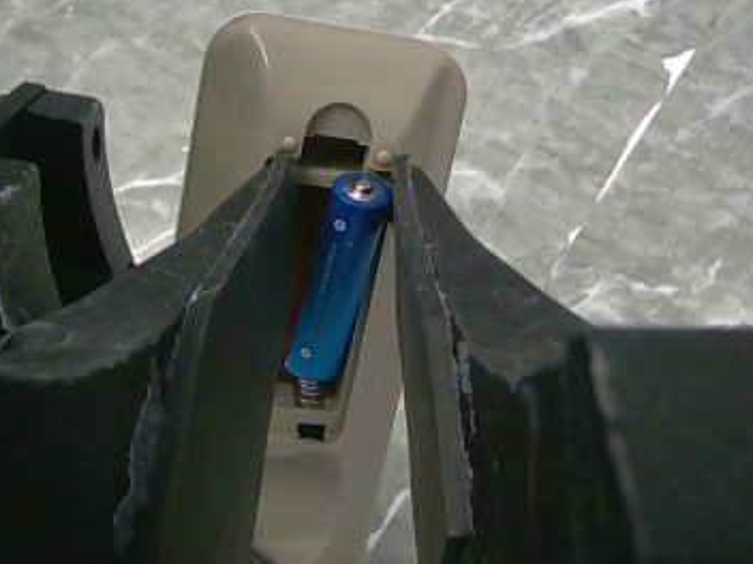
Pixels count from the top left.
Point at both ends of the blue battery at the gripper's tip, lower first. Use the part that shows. (310, 383) and (368, 174)
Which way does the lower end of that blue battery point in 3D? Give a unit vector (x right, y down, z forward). (-0.24, 0.77, 0.59)
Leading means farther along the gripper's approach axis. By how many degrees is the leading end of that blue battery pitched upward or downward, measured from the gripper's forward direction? 64 deg up
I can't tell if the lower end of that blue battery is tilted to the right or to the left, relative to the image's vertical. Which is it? Left
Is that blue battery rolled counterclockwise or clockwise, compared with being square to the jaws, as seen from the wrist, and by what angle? 15 deg CW
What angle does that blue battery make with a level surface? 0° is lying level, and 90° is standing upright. 56 deg
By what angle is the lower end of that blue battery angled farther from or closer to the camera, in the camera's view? 37 deg farther
